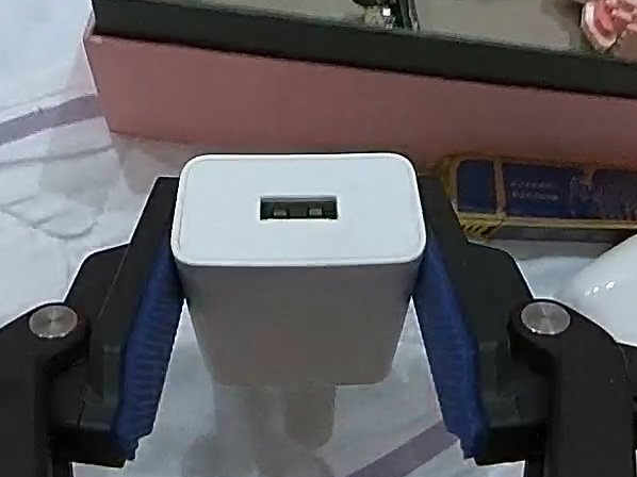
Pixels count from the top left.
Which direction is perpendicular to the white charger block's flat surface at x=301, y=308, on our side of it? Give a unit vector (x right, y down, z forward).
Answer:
[0.04, 0.81, -0.58]
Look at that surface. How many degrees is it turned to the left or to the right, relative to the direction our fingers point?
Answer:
1° to the right
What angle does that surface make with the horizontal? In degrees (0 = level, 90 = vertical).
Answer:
73°
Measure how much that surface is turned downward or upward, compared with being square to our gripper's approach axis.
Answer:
20° downward
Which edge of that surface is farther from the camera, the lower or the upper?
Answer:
the lower edge
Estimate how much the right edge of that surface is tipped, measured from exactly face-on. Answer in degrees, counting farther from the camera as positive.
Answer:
3
